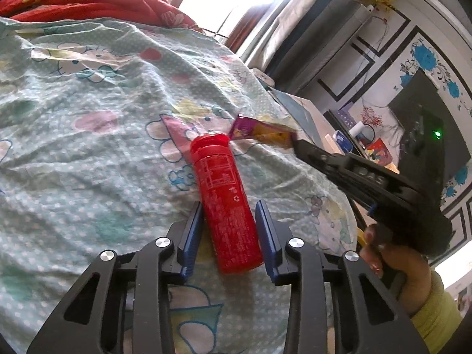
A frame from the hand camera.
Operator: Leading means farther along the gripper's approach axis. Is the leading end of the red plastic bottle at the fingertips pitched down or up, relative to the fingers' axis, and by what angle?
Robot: Up by 50 deg
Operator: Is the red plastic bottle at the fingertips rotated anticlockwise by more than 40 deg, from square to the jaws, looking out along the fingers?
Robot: No
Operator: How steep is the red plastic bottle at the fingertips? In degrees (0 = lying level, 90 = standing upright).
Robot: 6 deg
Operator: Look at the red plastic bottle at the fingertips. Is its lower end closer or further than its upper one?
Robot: Closer
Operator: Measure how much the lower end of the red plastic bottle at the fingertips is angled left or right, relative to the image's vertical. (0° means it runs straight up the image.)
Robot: Right by 15 deg
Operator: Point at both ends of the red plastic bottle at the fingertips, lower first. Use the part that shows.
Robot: (243, 271) and (207, 134)
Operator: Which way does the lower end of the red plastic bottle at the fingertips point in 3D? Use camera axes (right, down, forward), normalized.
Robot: (0.27, 0.91, -0.33)
